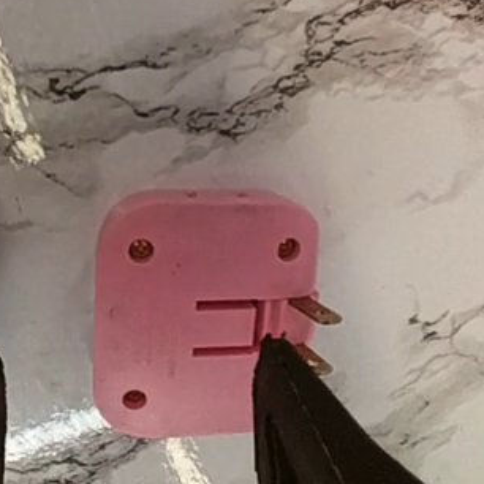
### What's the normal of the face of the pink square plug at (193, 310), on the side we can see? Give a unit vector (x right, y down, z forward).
x=0.25, y=0.24, z=-0.94

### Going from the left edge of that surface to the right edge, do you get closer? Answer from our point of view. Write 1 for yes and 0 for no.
0

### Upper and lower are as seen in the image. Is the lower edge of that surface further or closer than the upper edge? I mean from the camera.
Further

